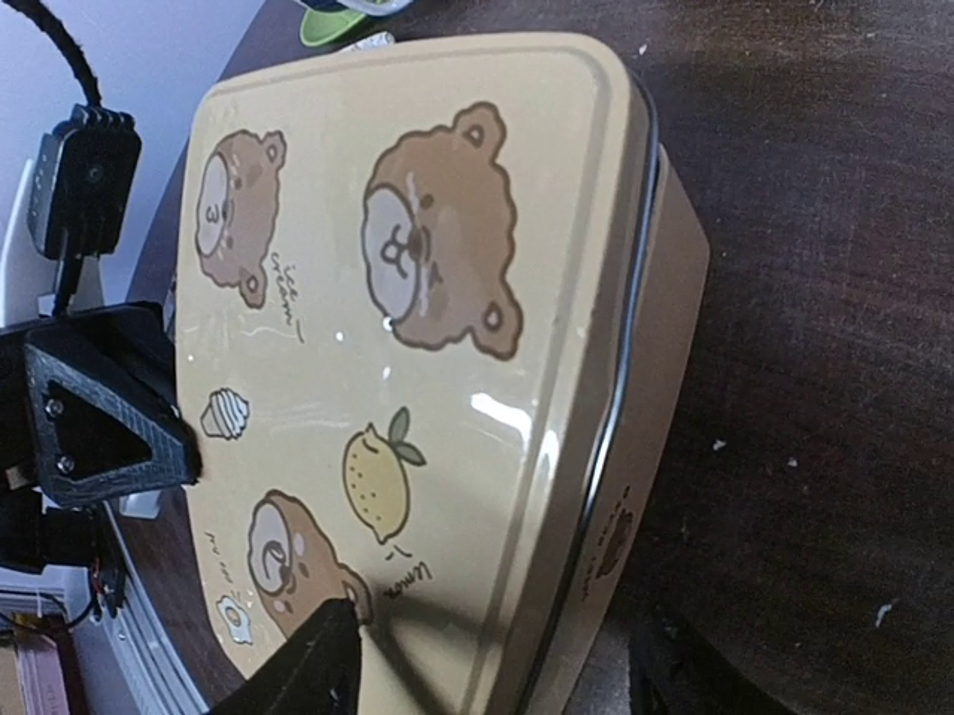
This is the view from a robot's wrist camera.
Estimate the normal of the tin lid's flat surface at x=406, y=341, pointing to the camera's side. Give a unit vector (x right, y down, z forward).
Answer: x=-0.51, y=0.08, z=-0.86
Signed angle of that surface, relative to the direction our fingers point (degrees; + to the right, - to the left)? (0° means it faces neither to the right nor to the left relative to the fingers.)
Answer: -31
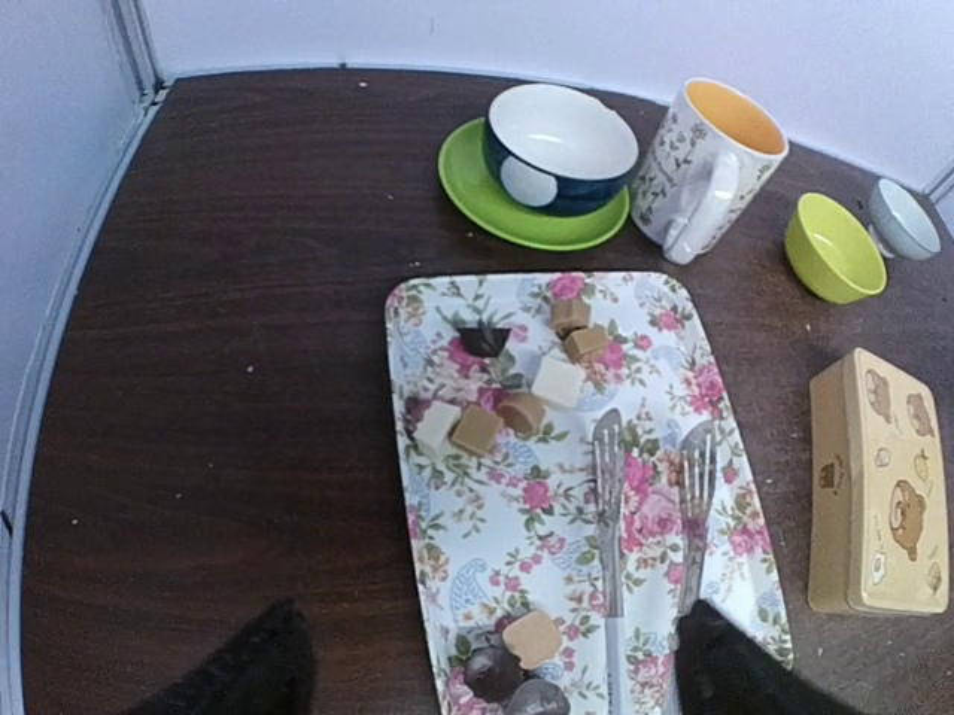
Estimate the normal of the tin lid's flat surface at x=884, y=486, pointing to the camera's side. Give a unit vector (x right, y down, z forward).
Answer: x=0.16, y=-0.43, z=-0.89
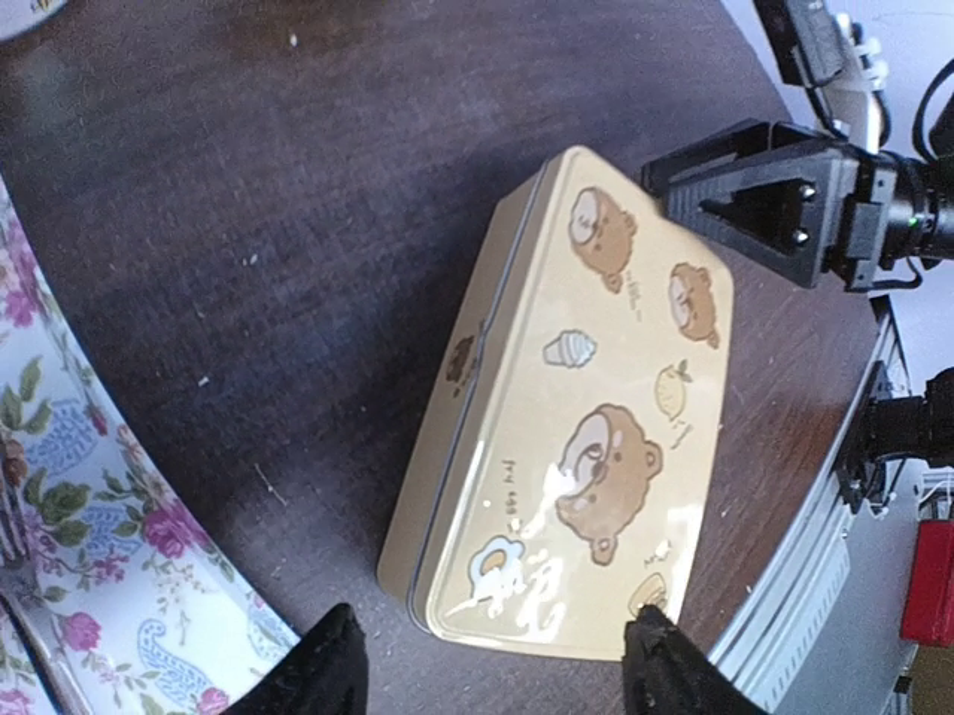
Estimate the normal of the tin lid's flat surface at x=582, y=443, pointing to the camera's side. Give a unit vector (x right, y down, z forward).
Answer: x=0.47, y=-0.14, z=-0.87
